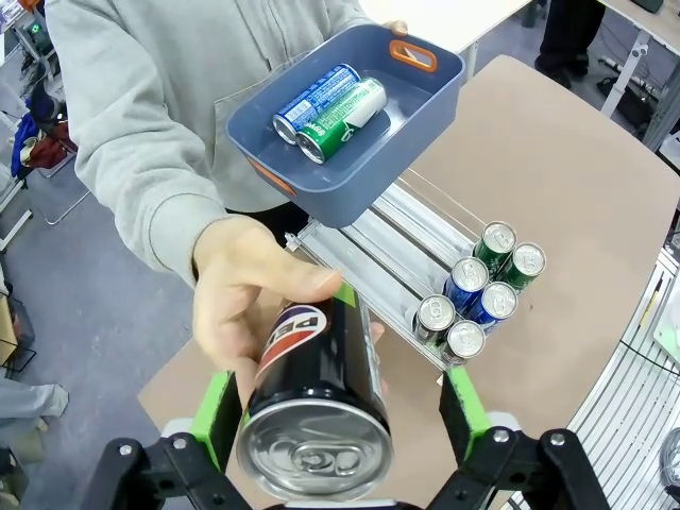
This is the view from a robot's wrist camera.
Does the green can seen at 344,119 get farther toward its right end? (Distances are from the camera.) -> Yes.
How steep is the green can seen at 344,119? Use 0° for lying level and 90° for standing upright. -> 2 degrees.
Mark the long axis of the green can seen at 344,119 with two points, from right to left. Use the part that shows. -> 382,85 and 306,154
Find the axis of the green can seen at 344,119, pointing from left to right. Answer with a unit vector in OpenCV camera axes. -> x=0.66, y=-0.73, z=0.19
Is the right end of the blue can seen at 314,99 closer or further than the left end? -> Further.
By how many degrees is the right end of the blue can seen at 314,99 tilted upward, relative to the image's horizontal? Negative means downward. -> 39
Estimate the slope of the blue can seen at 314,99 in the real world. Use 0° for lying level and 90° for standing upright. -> 0 degrees.
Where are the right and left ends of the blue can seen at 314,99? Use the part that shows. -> 353,69 and 276,131
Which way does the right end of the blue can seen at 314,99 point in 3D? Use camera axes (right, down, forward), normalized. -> x=0.67, y=-0.71, z=0.21
